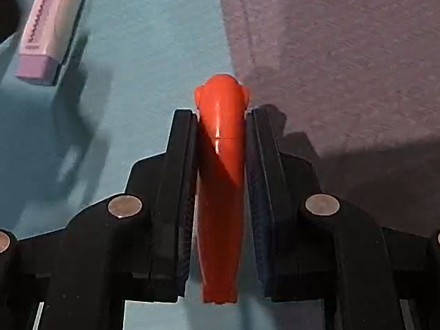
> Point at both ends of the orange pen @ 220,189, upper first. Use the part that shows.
222,74 and 219,303
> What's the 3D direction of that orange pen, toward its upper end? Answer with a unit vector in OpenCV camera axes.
(0.01, -1.00, -0.09)
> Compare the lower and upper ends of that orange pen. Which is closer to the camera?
upper
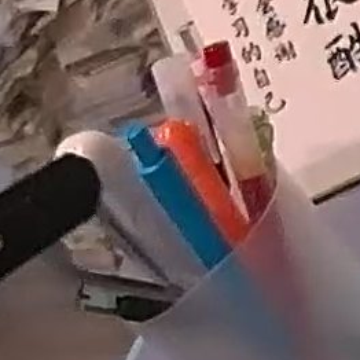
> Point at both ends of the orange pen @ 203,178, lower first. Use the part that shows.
243,241 and 166,115
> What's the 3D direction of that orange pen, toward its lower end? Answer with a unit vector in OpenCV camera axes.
(0.51, 0.75, 0.42)
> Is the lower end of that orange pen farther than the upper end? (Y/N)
Y
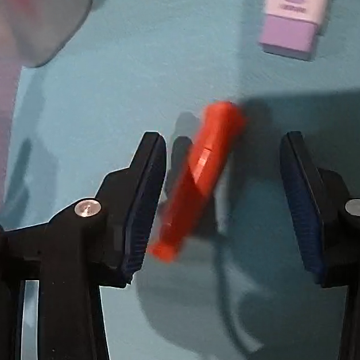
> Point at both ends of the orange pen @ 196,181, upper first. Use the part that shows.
232,103 and 160,259
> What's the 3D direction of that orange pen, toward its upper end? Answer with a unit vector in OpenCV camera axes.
(0.41, -0.90, -0.16)
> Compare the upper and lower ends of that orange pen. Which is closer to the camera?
upper
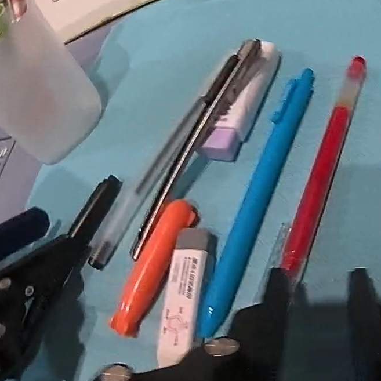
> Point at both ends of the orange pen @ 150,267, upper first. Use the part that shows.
183,200 and 120,335
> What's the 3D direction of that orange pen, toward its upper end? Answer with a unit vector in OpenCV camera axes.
(0.47, -0.85, 0.25)
